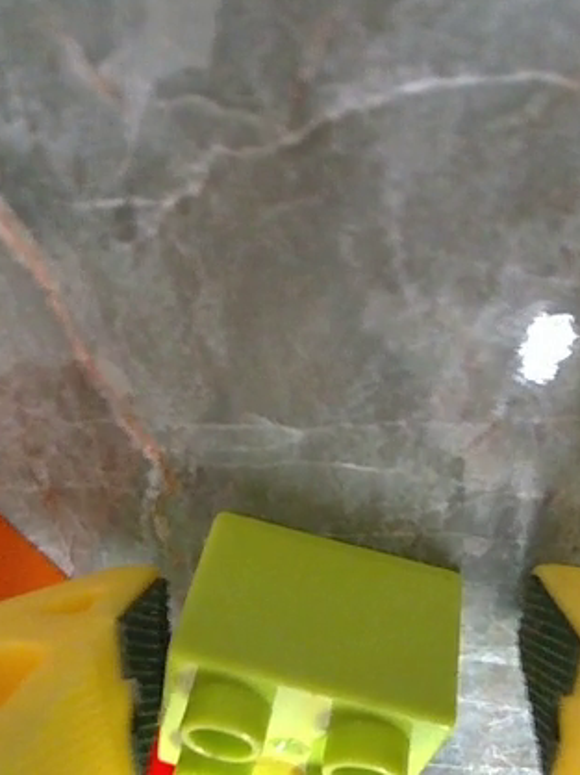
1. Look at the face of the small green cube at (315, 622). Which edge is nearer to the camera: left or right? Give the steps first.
Normal (right, down, forward): x=0.14, y=-0.69, z=-0.72
Result: Left
